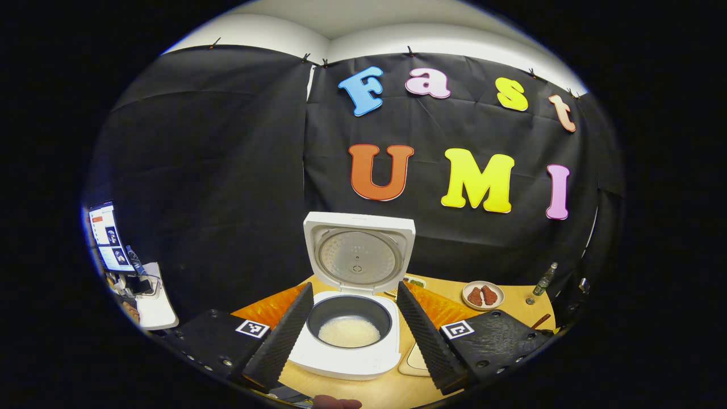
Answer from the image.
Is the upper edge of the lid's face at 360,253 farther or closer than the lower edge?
Closer
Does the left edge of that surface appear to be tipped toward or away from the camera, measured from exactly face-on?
Away
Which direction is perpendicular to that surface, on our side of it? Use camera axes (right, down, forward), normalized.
(-0.14, 0.41, -0.90)
